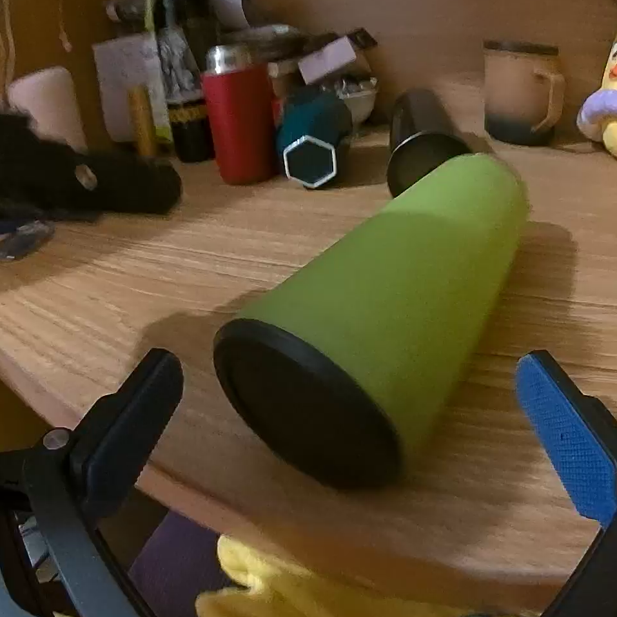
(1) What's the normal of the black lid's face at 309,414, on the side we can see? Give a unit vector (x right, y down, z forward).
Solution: x=-0.53, y=0.54, z=-0.66
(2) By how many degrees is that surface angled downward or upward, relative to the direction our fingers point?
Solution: 13° downward
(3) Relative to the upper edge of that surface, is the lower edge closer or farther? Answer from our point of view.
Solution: Farther
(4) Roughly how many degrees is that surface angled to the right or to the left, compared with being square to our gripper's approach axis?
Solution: 28° to the left
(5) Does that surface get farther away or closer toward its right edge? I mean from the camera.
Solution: Closer
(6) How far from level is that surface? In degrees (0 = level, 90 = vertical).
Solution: 86°
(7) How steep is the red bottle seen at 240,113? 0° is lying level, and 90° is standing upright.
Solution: 88°
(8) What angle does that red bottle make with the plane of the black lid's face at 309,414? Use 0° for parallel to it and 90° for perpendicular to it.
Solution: 2°
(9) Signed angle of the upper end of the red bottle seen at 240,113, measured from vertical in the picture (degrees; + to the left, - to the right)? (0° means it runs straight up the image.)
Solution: 7
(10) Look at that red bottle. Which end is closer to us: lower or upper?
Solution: The upper end
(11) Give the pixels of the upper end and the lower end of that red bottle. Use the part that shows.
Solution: 233,43 and 249,183
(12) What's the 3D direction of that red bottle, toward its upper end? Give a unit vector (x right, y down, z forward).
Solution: x=-0.10, y=-0.79, z=-0.61
